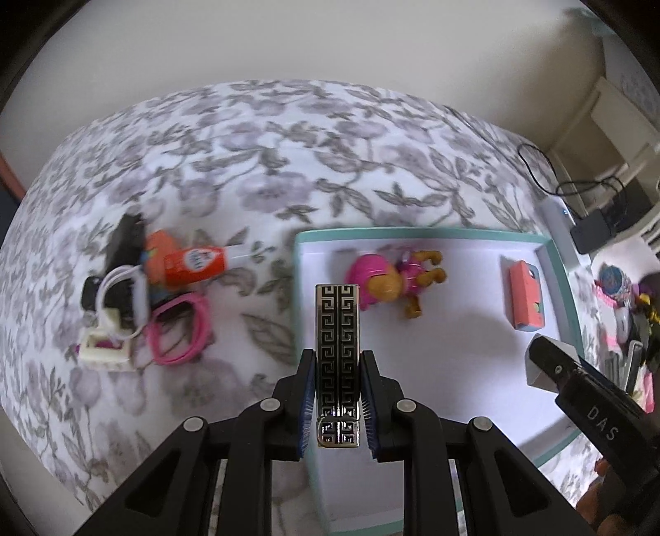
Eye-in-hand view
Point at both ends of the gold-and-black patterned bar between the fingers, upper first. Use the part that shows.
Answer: x=338, y=284 and x=337, y=447
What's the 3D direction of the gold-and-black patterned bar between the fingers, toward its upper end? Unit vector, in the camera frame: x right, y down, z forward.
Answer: x=0.01, y=-0.96, z=0.27
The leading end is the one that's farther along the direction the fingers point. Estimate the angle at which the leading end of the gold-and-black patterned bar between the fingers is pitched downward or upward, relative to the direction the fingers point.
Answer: up by 64 deg
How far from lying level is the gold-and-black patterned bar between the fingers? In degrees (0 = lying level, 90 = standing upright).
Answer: 9 deg
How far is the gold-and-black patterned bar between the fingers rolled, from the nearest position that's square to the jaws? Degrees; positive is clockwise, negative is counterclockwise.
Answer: 0
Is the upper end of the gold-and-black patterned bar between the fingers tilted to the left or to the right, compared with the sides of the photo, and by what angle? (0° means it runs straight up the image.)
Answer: 0 deg
